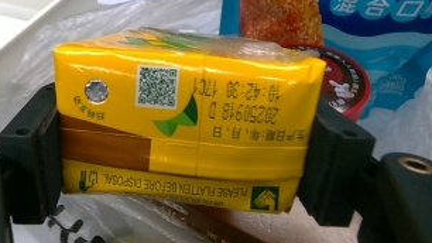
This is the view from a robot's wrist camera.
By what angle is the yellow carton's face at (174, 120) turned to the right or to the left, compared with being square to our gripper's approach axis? 8 degrees left.
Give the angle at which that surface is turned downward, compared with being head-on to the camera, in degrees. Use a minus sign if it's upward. 22
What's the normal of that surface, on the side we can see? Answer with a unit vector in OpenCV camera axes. x=0.09, y=0.37, z=-0.93
